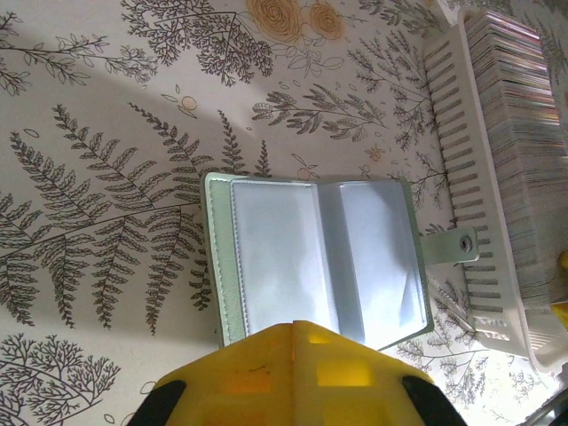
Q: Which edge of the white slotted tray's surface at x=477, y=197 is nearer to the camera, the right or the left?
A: Right
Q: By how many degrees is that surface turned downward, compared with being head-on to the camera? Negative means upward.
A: 5
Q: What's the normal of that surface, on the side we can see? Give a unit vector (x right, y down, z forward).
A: (-0.96, 0.08, -0.28)
